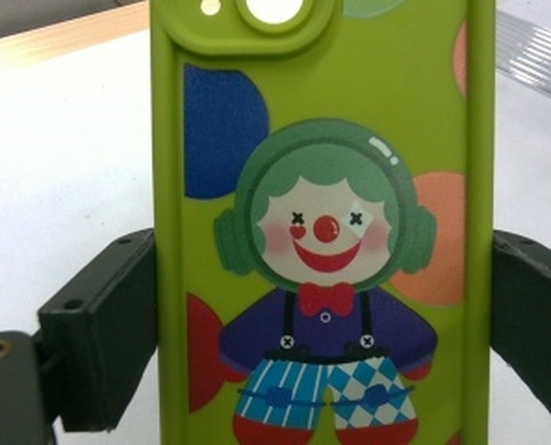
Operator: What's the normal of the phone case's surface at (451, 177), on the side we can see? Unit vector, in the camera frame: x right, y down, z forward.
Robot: [-0.02, 0.15, -0.99]
